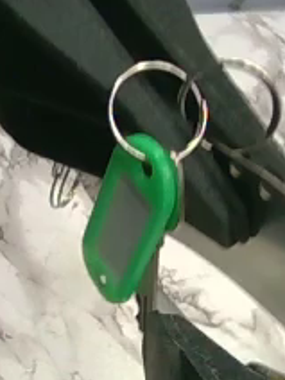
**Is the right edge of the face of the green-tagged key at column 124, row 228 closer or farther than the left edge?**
Closer.

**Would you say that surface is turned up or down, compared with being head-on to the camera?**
Down.

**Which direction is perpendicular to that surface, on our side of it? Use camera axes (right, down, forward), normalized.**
[-0.79, 0.18, -0.59]

